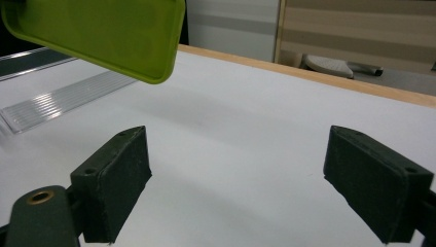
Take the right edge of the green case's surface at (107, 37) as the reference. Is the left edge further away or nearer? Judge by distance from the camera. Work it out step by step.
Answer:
Normal (right, down, forward): x=-0.19, y=0.33, z=-0.92
Result: Further away
